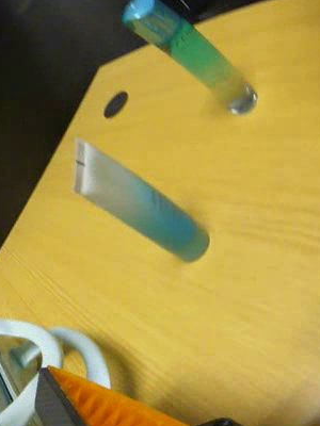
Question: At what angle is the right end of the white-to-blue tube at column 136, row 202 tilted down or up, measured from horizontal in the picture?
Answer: Down by 36 deg

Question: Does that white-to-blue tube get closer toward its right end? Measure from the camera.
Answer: No

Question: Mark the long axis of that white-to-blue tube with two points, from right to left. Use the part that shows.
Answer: column 203, row 253 and column 65, row 155

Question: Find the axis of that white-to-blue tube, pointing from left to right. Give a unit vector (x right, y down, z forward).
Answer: (0.54, 0.44, 0.72)

